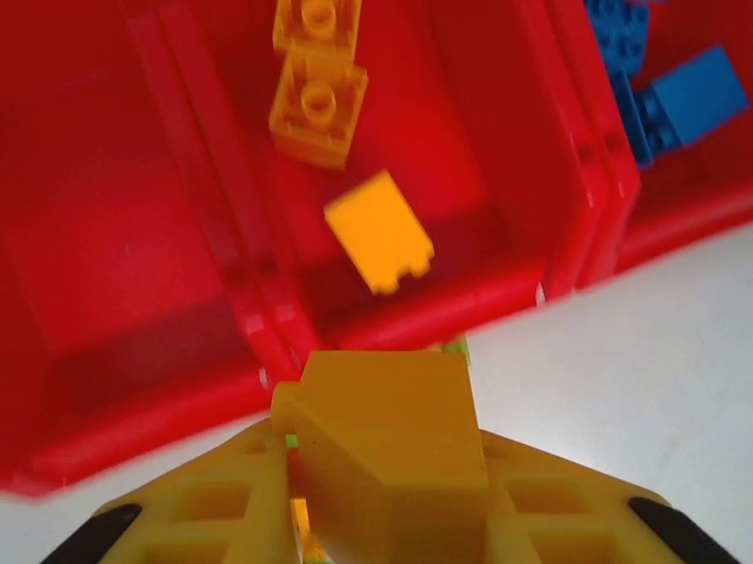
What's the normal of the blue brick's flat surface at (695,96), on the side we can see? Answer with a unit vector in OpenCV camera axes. x=0.09, y=0.03, z=-1.00
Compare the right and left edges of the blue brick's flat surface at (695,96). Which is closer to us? left
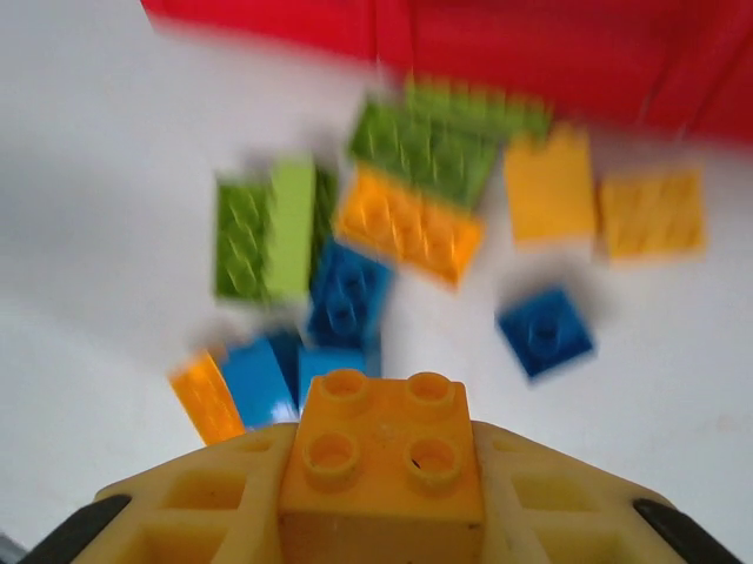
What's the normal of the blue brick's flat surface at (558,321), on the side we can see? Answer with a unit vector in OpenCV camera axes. x=-0.33, y=0.11, z=-0.94
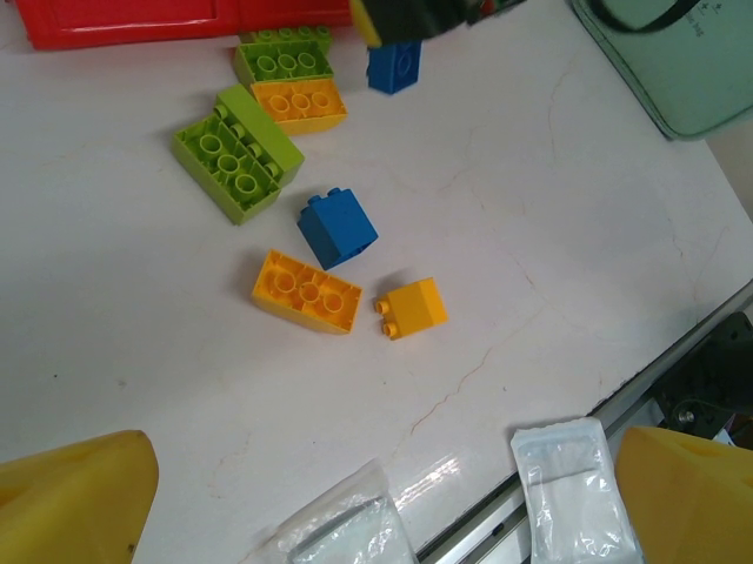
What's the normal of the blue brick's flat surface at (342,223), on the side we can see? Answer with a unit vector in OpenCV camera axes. x=0.45, y=-0.29, z=-0.85
